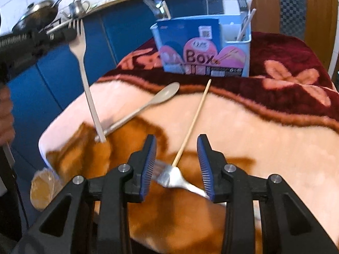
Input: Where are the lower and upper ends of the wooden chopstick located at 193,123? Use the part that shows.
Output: 174,167 and 210,79
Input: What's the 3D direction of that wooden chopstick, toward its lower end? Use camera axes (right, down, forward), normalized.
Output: (-0.40, 0.74, -0.53)
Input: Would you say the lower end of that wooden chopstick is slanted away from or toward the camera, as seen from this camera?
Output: toward the camera
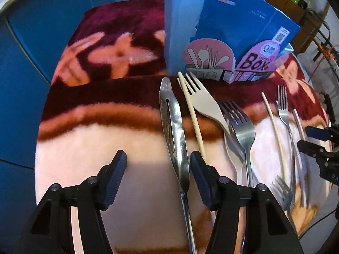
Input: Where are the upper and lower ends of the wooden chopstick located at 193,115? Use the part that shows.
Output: 179,72 and 204,159
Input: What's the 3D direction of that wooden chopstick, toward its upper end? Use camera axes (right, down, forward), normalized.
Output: (-0.22, -0.95, 0.22)
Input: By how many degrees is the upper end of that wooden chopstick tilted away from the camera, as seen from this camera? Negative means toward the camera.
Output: 17
